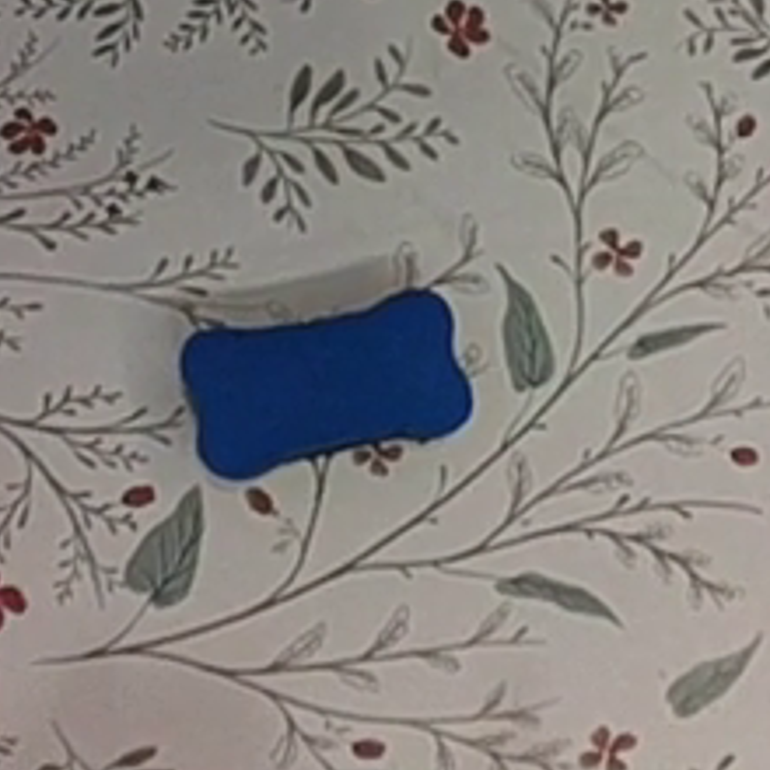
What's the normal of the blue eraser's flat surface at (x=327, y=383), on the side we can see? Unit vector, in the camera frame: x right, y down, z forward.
(0.10, -0.05, -0.99)
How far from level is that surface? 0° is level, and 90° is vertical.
3°
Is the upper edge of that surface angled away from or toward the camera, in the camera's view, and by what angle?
Away by 3°
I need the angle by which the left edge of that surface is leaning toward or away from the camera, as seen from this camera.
Toward by 3°
